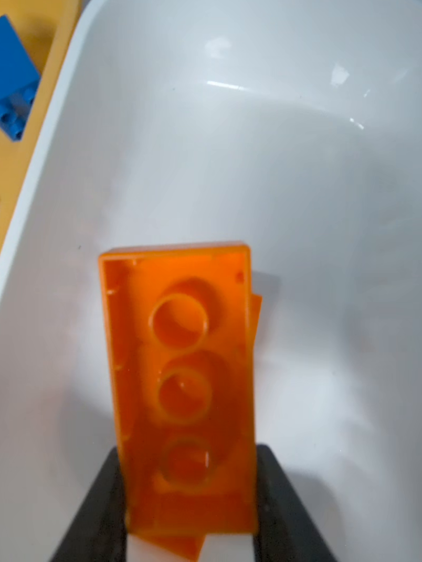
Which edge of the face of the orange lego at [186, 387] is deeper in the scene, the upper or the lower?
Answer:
the lower edge
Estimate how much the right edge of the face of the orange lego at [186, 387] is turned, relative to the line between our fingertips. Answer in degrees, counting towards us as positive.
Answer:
3
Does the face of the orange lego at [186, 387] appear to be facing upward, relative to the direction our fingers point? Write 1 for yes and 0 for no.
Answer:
1
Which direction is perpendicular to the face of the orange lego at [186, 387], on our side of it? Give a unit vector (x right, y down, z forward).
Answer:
(0.04, 0.13, -0.99)
